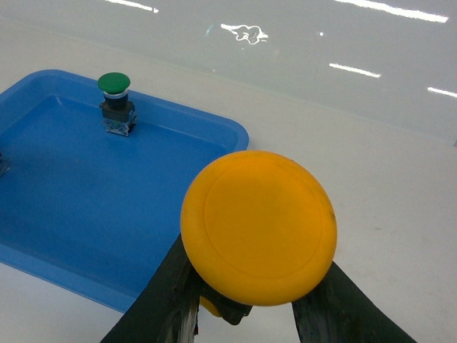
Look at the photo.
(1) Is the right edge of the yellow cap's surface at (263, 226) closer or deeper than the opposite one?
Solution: deeper
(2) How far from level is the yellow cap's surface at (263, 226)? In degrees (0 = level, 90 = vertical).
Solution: 15°
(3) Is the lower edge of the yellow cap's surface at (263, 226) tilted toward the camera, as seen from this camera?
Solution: yes
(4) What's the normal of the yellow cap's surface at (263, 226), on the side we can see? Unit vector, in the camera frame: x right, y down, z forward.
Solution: [0.09, -0.45, -0.89]
